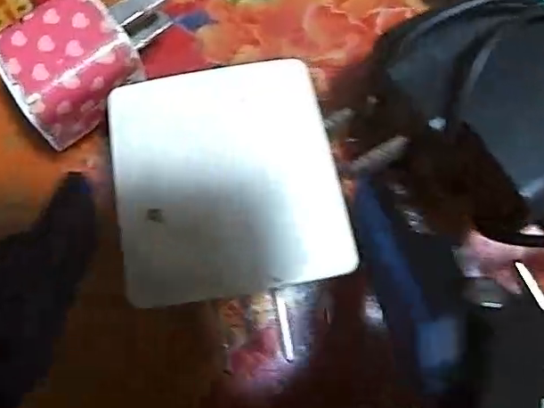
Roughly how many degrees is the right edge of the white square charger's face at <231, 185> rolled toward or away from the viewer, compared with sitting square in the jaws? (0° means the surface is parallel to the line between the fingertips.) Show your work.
Normal (right, down, forward): x=0.06, y=-0.18, z=-0.98
Line between the fingertips: x=0.99, y=-0.01, z=0.10
Result: 2° toward the viewer

